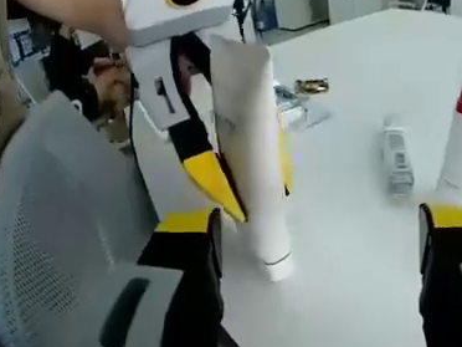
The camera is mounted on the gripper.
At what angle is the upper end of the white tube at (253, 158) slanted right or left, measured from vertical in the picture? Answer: left by 11°
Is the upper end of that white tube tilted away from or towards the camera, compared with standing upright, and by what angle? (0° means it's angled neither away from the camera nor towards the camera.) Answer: away from the camera by 7°
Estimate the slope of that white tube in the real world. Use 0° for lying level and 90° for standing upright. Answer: 80°
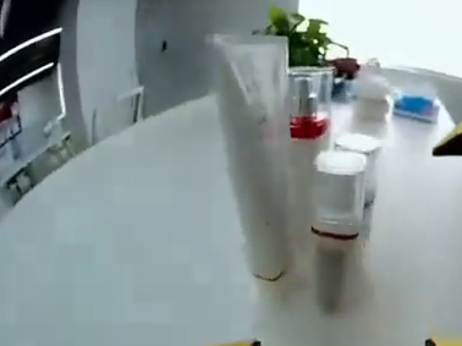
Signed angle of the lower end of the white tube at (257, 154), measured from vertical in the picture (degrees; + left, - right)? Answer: -5
